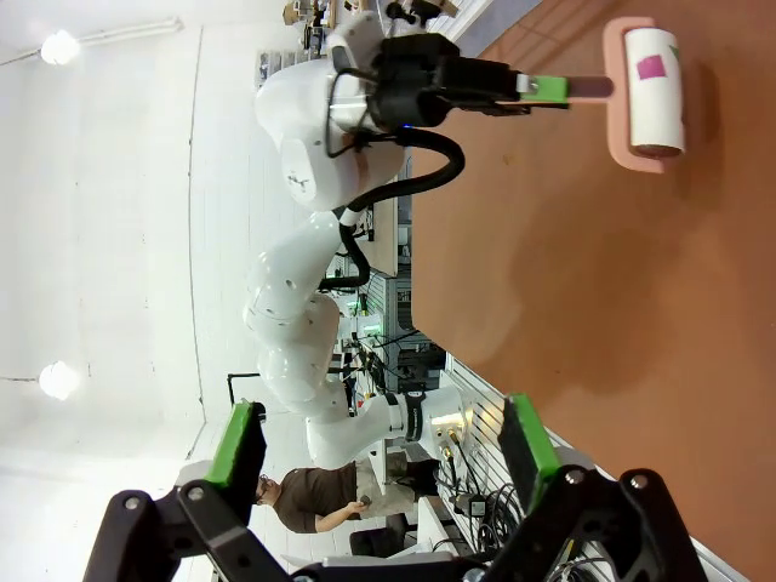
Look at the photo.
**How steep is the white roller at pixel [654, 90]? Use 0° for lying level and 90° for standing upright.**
0°

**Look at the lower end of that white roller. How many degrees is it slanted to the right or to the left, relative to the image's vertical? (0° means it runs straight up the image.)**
to the right by 2°

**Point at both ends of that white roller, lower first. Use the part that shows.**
[654, 153] and [649, 28]

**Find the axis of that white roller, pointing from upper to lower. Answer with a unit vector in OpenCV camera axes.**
[-0.03, 0.98, 0.20]

